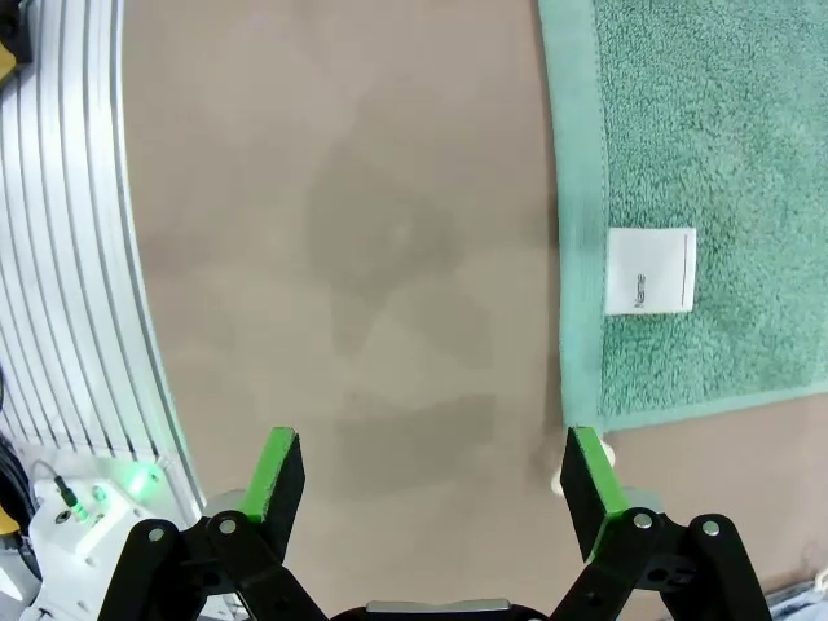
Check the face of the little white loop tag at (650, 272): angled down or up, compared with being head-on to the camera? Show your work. Normal (right, down, forward): (-0.10, 0.31, -0.95)
Result: Down
